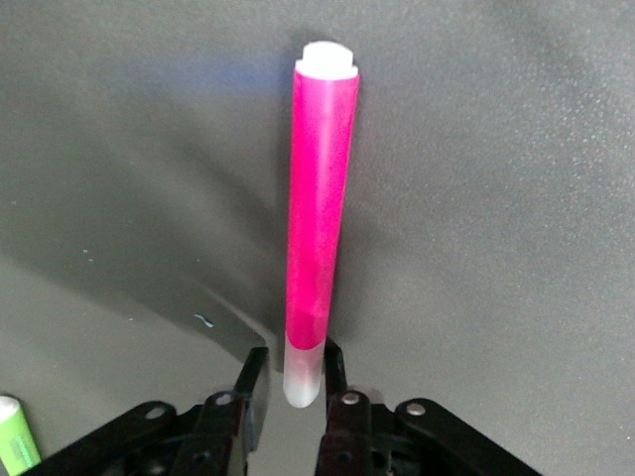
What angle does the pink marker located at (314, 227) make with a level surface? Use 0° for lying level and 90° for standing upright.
1 degree
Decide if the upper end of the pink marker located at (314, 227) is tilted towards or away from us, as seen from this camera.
towards us
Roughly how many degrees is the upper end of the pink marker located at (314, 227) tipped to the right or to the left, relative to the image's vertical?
to the right by 4 degrees
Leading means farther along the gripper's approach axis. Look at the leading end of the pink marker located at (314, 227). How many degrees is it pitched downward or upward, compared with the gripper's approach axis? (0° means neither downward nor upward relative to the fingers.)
downward by 60 degrees
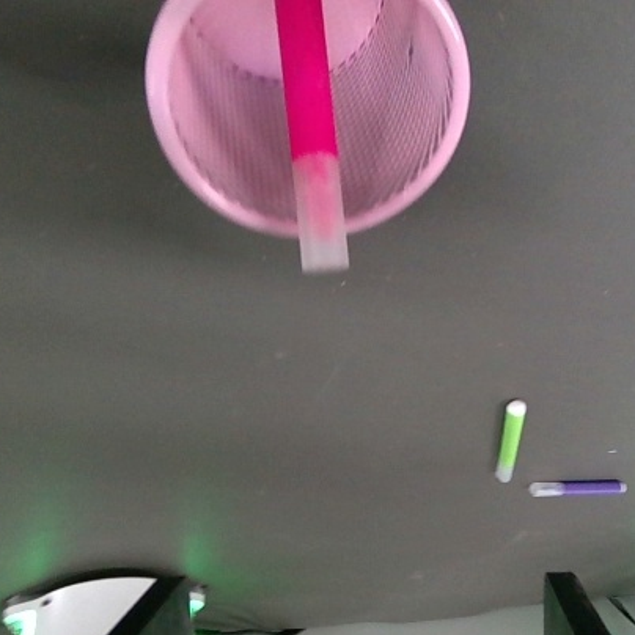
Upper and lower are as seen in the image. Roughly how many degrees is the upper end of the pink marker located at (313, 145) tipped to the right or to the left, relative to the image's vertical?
to the left by 6 degrees
